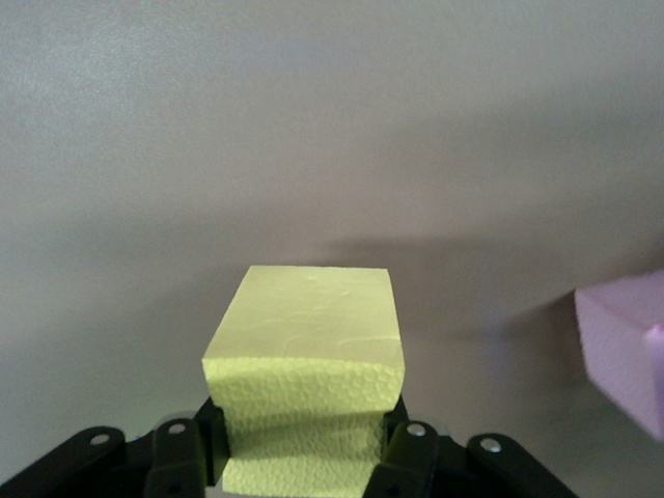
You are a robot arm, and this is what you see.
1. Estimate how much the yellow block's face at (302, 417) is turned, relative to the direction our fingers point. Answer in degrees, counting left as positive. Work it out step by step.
Normal (right, down, forward): [-0.05, 0.34, -0.94]
Fingers: [0.01, -0.08, 1.00]
Result: 3
